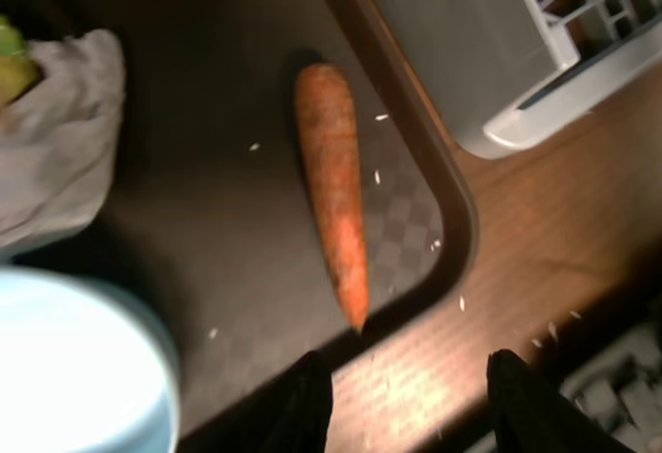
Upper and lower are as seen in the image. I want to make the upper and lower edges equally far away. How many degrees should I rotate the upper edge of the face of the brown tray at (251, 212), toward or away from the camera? turn it 2 degrees away from the camera
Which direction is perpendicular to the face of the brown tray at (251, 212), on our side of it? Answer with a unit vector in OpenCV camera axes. [0.06, 0.07, -1.00]
